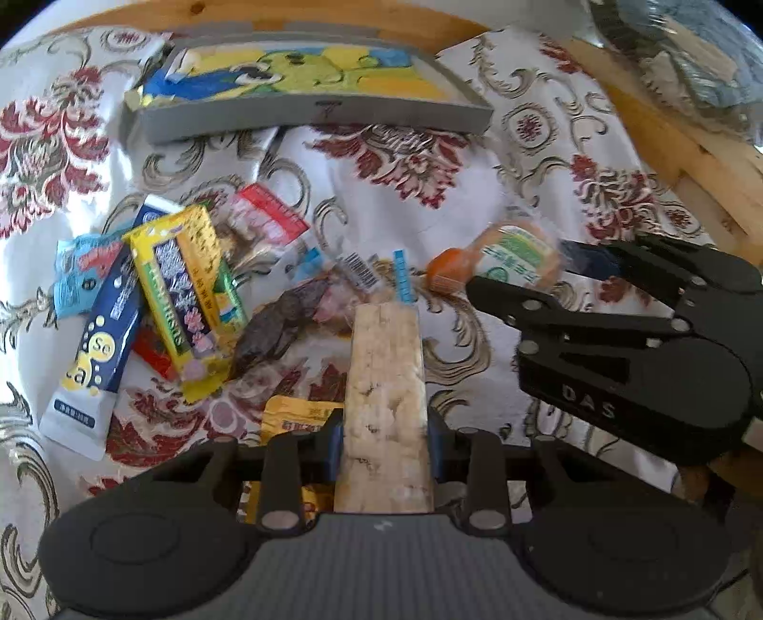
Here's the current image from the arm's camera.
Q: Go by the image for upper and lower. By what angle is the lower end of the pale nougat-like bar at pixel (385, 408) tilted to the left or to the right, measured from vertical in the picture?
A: 2° left.
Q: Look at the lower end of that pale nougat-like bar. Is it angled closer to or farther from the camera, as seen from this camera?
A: Closer.
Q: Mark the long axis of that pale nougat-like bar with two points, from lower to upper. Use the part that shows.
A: (382, 513) and (389, 302)
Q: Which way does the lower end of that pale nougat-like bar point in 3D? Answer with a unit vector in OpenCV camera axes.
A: (-0.03, 0.61, -0.79)
